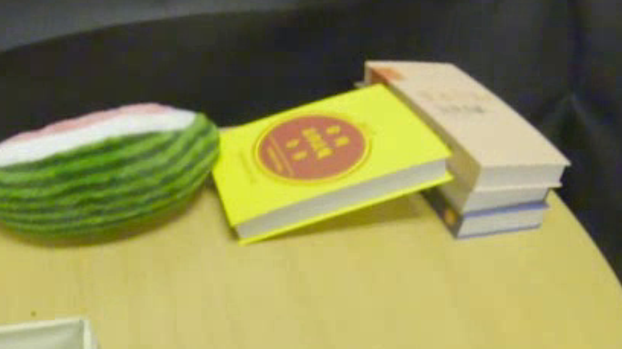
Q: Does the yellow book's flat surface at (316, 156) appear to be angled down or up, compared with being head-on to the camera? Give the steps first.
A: Normal (right, down, forward): [-0.17, -0.71, -0.69]
Result: Up
